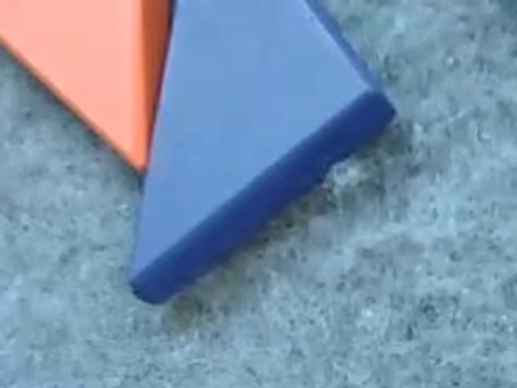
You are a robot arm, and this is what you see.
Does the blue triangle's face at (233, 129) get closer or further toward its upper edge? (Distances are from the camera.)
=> further
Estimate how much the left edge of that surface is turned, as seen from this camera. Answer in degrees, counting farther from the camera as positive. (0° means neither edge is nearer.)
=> 29
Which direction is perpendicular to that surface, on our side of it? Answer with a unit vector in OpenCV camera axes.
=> x=-0.43, y=-0.32, z=-0.84
